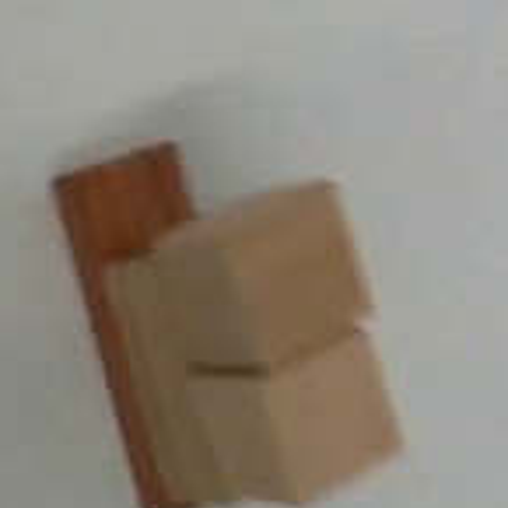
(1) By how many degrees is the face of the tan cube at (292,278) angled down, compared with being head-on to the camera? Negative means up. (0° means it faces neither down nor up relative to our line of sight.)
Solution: -3
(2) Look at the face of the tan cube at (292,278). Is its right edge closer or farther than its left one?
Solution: farther
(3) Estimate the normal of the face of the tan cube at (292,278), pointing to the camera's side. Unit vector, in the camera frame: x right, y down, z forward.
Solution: x=0.54, y=-0.06, z=-0.84
